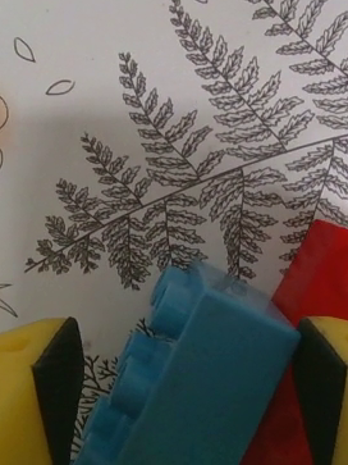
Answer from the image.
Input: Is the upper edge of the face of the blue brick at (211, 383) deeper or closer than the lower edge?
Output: Closer.
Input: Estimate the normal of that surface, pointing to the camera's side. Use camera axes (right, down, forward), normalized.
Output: x=0.00, y=0.12, z=-0.99
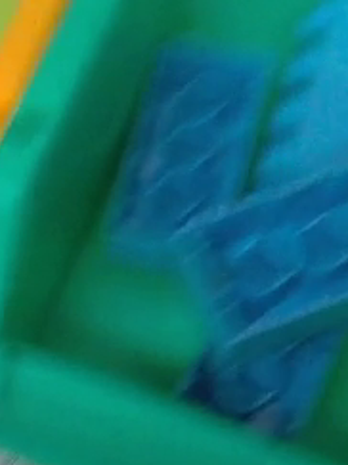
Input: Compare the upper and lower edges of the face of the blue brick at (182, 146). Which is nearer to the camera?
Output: The lower edge.
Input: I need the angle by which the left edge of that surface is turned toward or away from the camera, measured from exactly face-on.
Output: Toward the camera by 6°.
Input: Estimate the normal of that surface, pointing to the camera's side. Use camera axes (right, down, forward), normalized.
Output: x=0.09, y=-0.50, z=-0.86
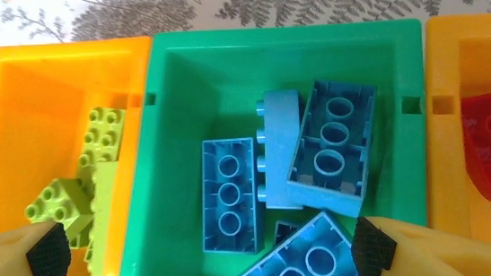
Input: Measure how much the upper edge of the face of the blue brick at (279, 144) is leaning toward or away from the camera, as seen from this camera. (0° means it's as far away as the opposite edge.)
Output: Away from the camera by 7°.
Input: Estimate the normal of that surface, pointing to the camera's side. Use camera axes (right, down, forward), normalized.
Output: x=-0.32, y=-0.14, z=-0.94
